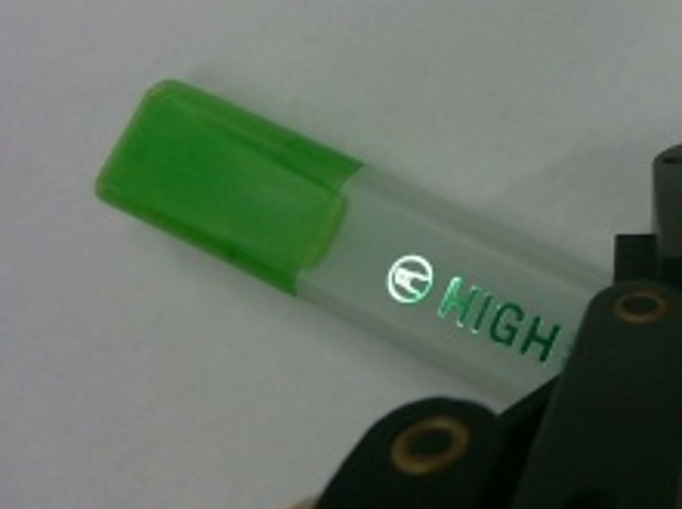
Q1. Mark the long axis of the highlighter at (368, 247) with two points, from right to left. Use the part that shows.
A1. (574, 345) and (119, 128)

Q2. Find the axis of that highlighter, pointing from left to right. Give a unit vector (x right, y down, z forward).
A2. x=0.86, y=0.46, z=-0.23

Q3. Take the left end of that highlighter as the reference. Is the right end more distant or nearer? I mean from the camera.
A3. Nearer.

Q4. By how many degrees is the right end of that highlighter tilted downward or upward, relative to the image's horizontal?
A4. Down by 25 deg.

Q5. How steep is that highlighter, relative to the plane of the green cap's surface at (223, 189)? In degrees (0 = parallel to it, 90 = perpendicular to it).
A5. 7 deg.

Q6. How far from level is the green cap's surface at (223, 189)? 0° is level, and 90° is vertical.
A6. 4 deg.

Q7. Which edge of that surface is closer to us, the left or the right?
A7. Right.

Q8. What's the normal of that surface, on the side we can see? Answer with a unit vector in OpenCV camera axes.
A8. x=-0.39, y=0.01, z=-0.92

